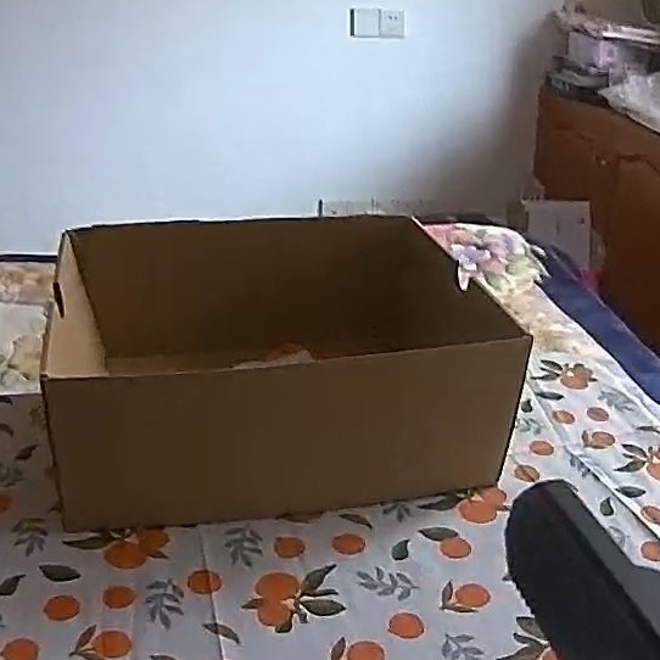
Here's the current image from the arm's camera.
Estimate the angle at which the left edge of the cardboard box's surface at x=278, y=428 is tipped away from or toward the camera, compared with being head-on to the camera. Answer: toward by 15 deg
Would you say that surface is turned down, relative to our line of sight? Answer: yes
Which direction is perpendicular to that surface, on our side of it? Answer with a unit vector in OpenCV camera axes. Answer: x=0.27, y=0.50, z=-0.82
